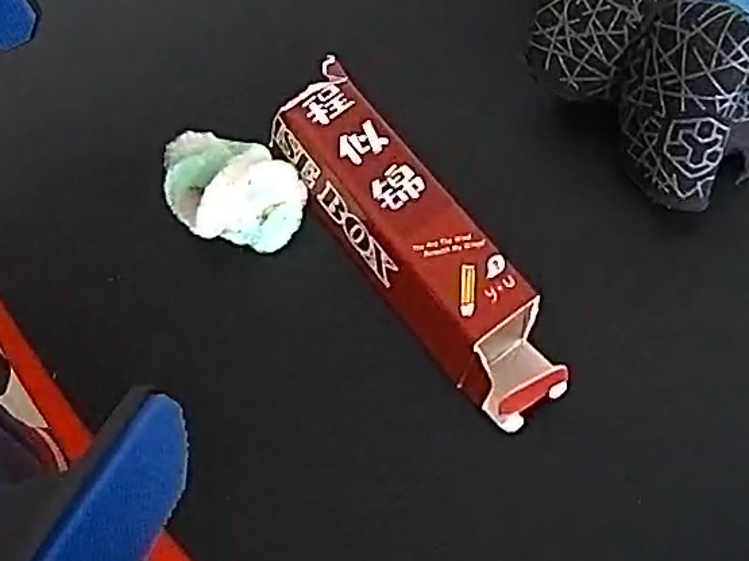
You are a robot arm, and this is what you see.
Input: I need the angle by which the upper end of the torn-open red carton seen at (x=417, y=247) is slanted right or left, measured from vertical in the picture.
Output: Left by 37°.
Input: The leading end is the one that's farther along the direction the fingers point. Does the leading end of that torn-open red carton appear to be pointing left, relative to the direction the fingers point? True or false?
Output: True.
